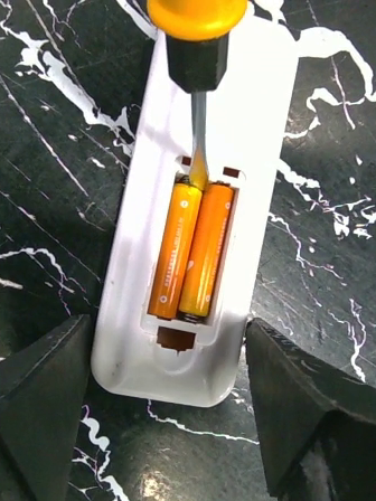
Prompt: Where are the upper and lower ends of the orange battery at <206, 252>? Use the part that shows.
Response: <221, 184> and <190, 320>

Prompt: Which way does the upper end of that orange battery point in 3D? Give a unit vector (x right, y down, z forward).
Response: (0.22, -0.97, 0.08)

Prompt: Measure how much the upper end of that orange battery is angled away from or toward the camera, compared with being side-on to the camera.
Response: away by 5 degrees

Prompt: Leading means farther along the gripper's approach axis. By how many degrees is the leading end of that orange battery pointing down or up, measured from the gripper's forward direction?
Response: up by 39 degrees

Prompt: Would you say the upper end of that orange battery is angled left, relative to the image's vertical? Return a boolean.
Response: false

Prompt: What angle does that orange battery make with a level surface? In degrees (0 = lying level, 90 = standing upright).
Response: 1 degree

